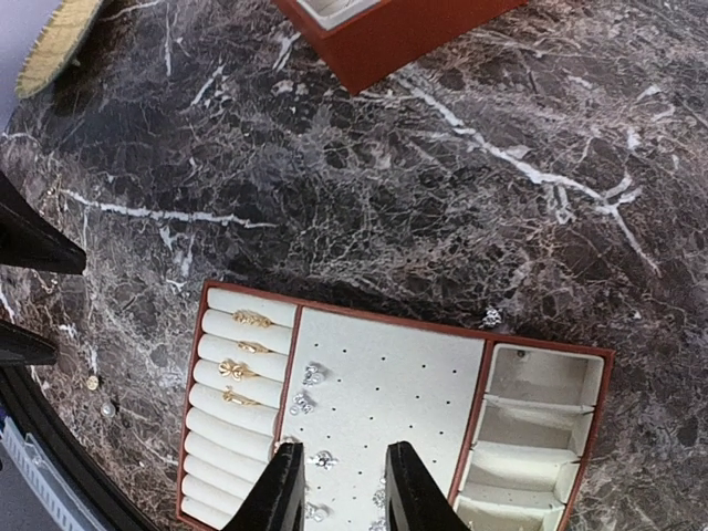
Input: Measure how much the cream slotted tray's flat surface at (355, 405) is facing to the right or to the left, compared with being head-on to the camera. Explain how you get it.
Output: Normal (right, down, forward): (-0.26, -0.16, -0.95)
Result: To the left by 15 degrees.
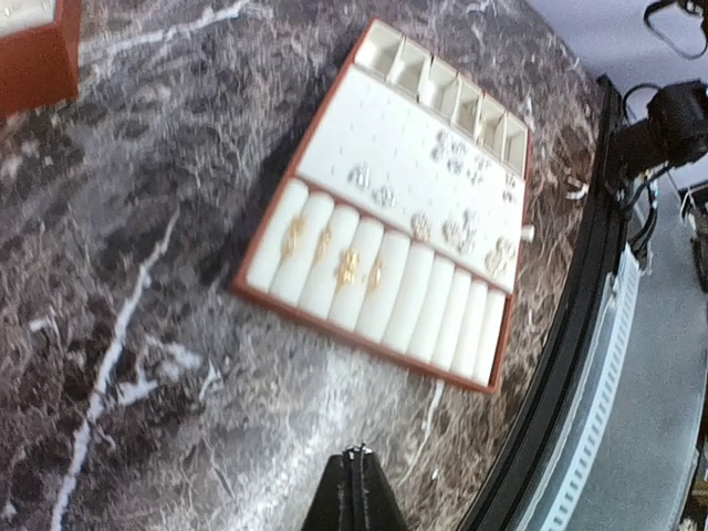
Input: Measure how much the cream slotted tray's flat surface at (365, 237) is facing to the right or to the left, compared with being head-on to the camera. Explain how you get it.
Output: Normal (right, down, forward): (0.41, -0.21, -0.89)
Result: To the right by 27 degrees.
